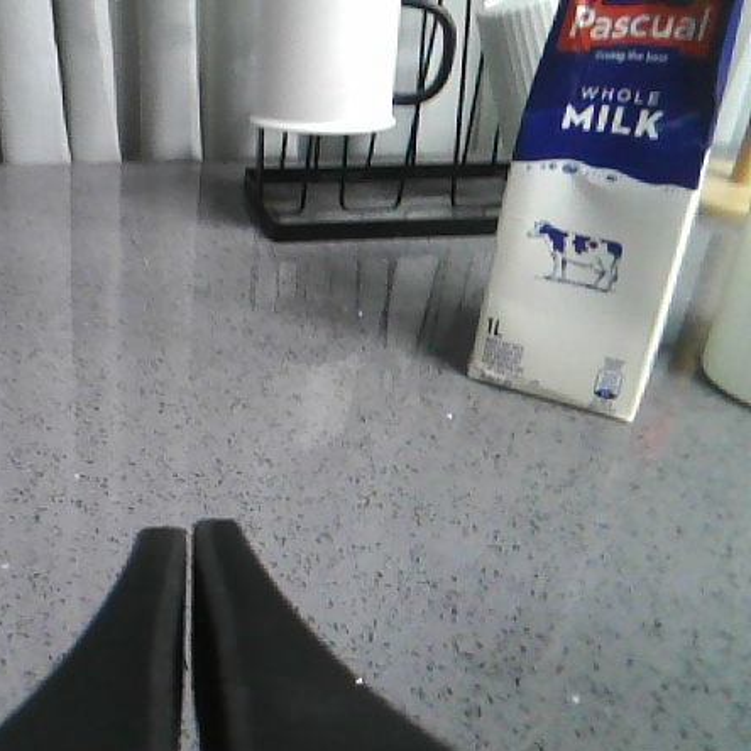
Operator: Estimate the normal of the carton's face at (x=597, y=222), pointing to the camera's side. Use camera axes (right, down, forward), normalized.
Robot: (-0.36, 0.41, -0.84)
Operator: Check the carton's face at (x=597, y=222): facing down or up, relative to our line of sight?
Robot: down
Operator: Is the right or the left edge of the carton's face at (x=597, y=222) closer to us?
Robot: right
